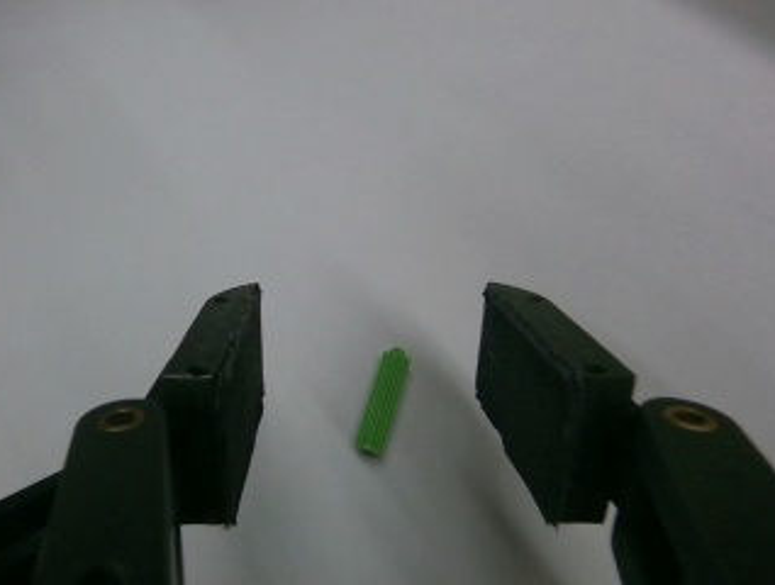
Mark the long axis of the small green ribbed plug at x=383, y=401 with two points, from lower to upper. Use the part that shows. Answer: x=366, y=455 and x=400, y=349
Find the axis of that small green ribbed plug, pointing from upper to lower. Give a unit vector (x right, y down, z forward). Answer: (-0.29, 0.88, -0.37)
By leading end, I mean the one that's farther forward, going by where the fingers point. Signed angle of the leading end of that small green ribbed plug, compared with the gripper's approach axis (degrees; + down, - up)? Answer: -52
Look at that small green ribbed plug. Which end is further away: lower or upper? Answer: Upper.
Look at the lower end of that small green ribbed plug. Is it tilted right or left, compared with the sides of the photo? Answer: Left.
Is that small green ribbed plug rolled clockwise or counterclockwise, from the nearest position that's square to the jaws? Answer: Clockwise.
